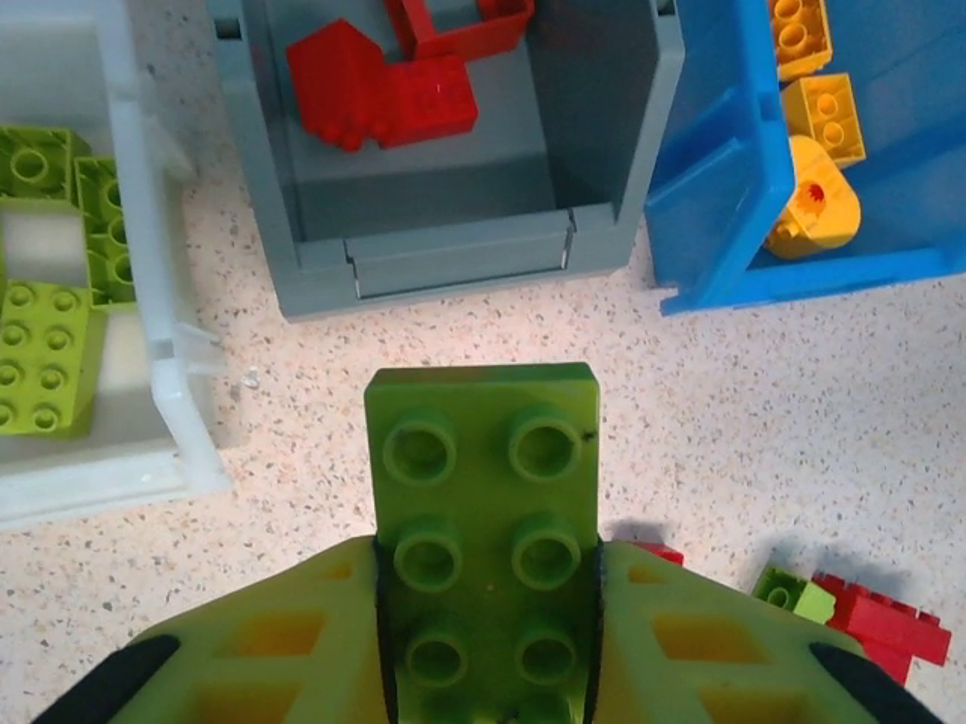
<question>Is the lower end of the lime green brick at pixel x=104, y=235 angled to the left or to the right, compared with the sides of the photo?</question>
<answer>Right</answer>
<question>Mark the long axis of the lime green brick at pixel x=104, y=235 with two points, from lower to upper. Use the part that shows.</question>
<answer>x=116, y=309 and x=92, y=156</answer>
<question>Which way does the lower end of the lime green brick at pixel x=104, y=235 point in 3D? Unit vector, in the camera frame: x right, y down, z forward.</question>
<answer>[0.18, 0.98, -0.03]</answer>
